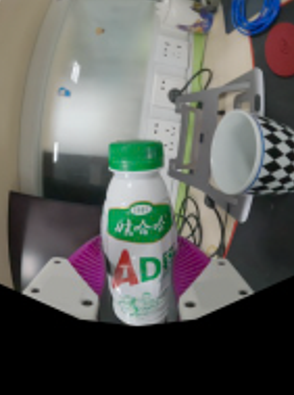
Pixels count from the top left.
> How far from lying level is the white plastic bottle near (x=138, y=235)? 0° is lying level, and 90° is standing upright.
7 deg.
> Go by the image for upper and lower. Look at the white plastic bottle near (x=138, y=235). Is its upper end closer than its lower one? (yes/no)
Yes.
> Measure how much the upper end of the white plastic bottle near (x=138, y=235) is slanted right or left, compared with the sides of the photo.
Left by 2 deg.
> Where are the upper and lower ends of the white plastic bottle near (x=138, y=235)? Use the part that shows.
(x=135, y=140) and (x=141, y=325)
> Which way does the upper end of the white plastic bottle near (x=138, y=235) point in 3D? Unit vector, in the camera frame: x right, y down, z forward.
x=-0.03, y=-0.98, z=-0.19
